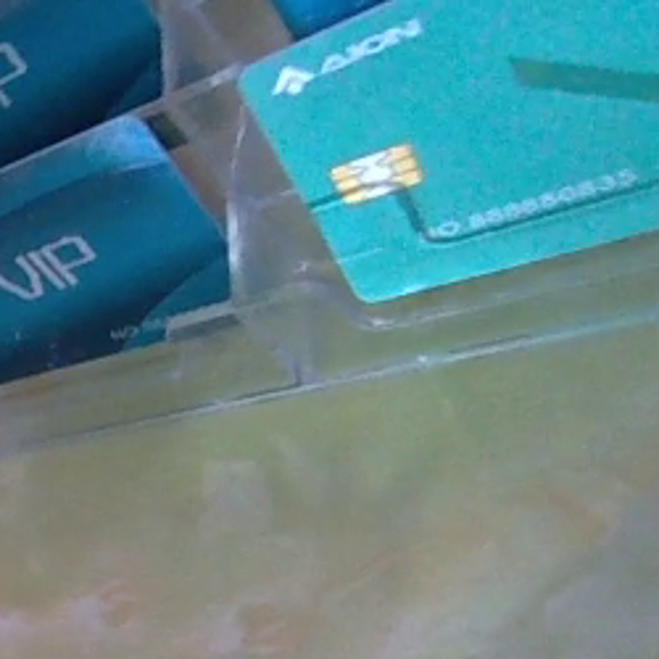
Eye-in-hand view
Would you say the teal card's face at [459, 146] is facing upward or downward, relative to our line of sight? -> down
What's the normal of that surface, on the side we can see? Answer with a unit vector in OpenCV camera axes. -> (-0.05, 0.78, -0.62)
